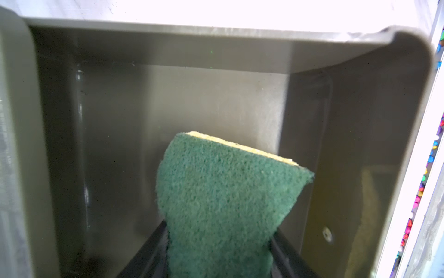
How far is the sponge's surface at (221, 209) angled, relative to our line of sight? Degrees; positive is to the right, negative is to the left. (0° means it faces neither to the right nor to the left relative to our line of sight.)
-6
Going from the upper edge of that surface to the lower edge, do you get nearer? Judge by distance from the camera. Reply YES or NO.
NO
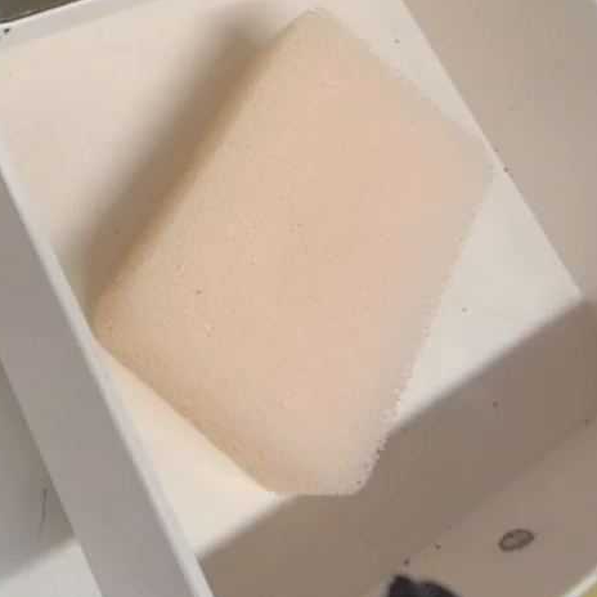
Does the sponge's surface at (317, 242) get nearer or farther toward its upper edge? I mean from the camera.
farther
